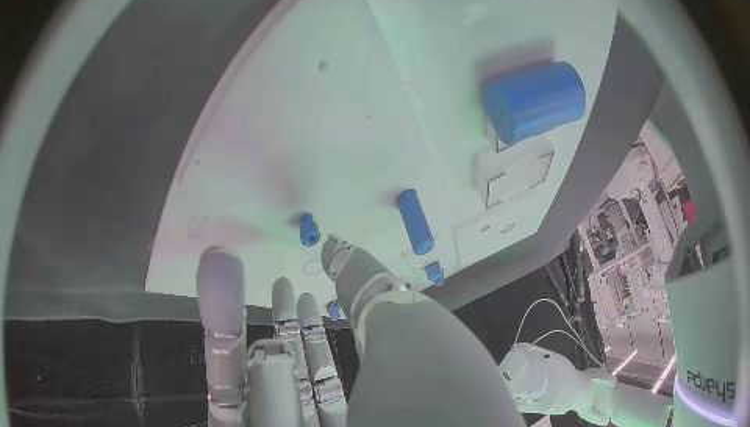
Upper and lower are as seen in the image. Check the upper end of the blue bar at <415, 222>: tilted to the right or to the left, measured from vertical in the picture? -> left
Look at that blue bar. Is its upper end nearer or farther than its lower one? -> farther
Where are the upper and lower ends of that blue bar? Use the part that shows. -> <403, 191> and <427, 253>
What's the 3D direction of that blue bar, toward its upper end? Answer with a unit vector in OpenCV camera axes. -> x=-0.29, y=-0.73, z=0.61
